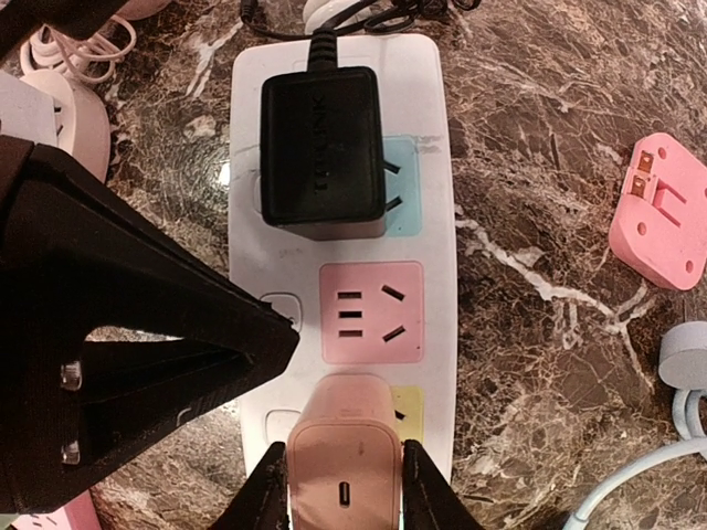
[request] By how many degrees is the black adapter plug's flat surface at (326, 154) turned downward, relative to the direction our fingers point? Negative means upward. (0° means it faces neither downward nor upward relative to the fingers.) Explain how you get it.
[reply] Normal (right, down, forward): x=-0.07, y=0.00, z=-1.00
Fingers: x=-0.02, y=-0.43, z=0.90
Result: -26
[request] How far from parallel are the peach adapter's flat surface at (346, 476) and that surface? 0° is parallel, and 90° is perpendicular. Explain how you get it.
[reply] Normal (right, down, forward): x=-0.01, y=-0.12, z=-0.99
Other normal: x=-0.07, y=0.00, z=-1.00
Result: 7 degrees
